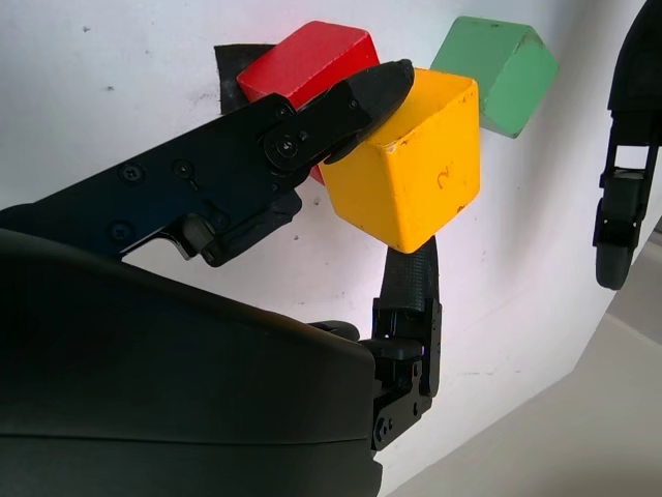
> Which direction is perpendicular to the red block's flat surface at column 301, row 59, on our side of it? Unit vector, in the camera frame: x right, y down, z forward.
(-0.41, -0.57, -0.71)
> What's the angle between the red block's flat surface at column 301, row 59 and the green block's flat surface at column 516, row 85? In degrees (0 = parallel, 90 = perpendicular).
89 degrees.
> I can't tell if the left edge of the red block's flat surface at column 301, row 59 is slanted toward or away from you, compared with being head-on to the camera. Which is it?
Away from me.
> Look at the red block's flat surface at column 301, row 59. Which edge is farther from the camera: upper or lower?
The upper edge.
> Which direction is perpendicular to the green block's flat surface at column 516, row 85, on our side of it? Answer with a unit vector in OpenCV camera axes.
(0.49, 0.53, -0.69)
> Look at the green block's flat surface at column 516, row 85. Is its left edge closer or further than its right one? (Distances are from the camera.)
Closer.
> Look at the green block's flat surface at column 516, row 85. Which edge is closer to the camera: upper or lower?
The upper edge.
